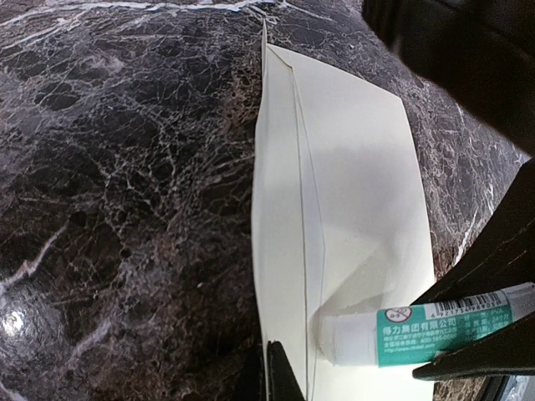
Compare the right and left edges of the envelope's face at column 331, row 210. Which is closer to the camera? Left
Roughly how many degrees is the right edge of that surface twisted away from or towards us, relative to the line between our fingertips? 24° away
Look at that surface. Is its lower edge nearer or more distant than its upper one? Nearer
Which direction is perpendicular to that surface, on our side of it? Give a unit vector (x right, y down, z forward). (0.41, -0.30, -0.86)
